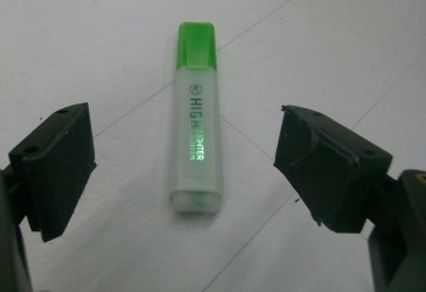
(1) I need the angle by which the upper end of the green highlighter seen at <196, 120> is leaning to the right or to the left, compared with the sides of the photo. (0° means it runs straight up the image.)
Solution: left by 1 degree
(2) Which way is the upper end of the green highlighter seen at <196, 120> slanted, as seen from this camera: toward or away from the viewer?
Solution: away
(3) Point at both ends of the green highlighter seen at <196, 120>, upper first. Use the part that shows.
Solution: <195, 21> and <197, 213>
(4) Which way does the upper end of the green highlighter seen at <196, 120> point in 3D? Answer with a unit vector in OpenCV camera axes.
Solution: [-0.03, -0.89, 0.45]
